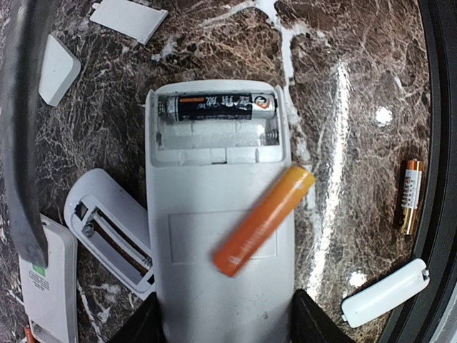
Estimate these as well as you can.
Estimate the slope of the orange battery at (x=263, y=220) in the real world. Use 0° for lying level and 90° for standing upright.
7 deg
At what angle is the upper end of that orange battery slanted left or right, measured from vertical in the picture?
right by 39 deg
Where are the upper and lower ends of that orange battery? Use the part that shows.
(x=304, y=168) and (x=220, y=270)
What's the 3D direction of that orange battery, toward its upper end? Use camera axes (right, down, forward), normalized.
(0.63, -0.78, 0.02)
